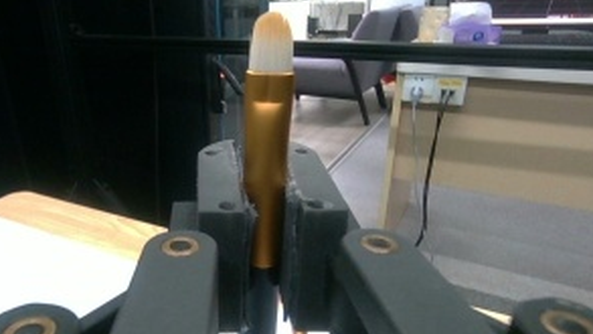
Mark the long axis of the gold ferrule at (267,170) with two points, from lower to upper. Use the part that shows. (268,268) and (267,71)
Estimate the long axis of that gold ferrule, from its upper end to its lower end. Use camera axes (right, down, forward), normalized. (0.00, 1.00, 0.07)
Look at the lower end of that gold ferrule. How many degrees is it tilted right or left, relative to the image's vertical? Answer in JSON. {"direction": "none", "degrees": 0}
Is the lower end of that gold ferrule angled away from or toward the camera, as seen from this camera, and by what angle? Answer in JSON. {"direction": "away", "degrees": 5}
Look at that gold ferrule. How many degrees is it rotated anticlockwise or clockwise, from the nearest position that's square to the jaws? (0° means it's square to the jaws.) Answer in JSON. {"direction": "anticlockwise", "degrees": 1}
